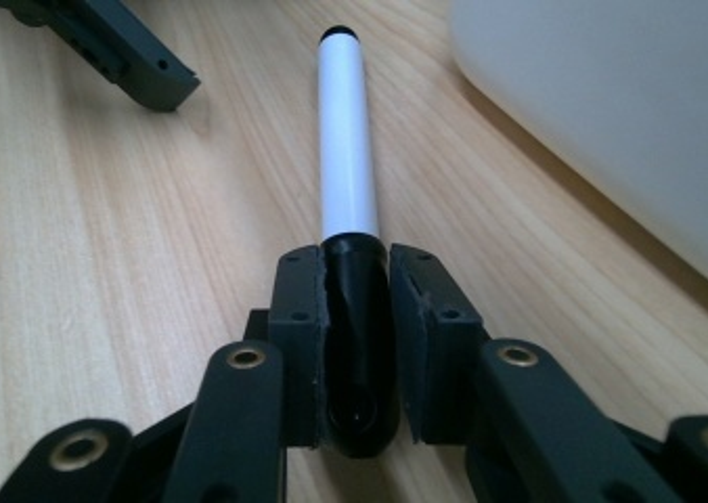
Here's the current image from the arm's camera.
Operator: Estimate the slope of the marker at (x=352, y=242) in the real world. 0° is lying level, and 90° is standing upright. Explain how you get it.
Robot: Ends: upper (x=336, y=26); lower (x=368, y=456)
Axis, lower to upper (right, down, forward): x=-0.06, y=-0.85, z=0.53
Up: x=0.03, y=-0.53, z=-0.85
Result: 0°.
